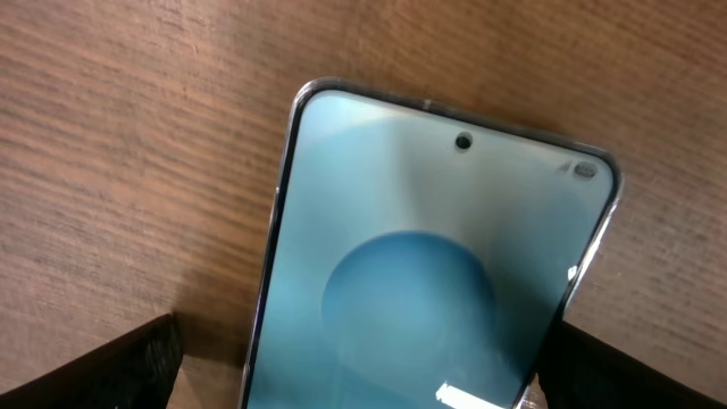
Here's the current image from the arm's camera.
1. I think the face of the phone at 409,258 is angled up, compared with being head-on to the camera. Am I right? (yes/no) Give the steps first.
Normal (right, down, forward): [-0.07, 0.26, -0.96]
Result: No
